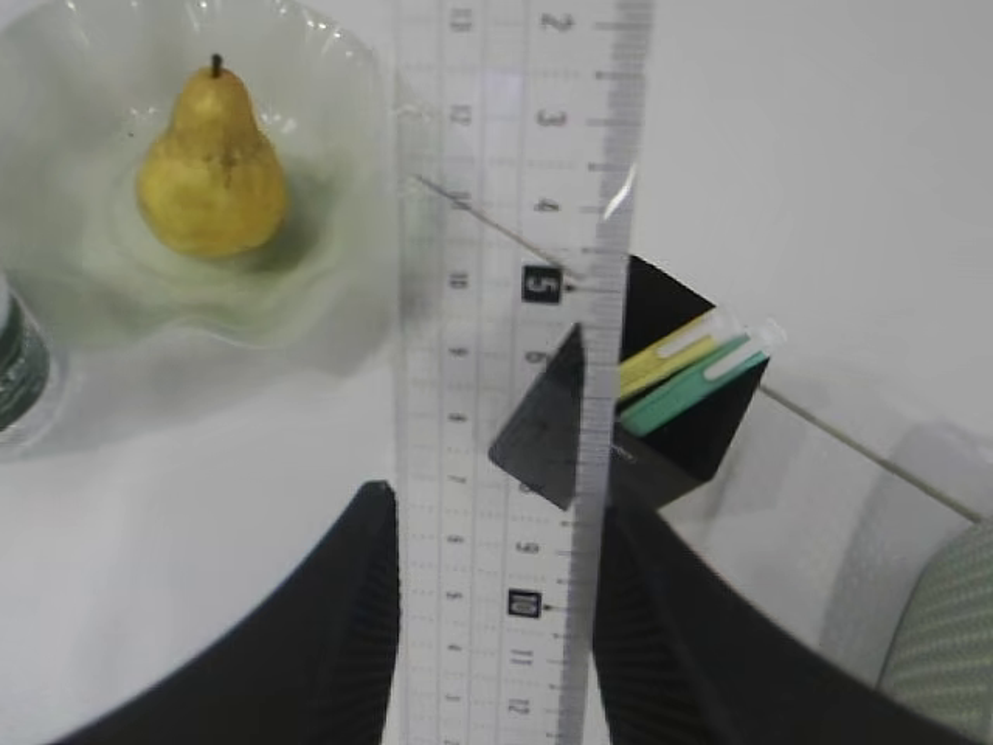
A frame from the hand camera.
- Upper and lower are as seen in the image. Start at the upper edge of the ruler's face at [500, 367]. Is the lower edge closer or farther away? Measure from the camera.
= Farther away.
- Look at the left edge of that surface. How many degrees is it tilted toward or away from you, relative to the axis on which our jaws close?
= 7 degrees away from me.
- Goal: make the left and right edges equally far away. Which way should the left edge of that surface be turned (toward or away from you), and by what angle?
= Turn it 5 degrees toward me.
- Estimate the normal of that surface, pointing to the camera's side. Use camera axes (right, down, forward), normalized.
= x=-0.09, y=0.41, z=-0.91
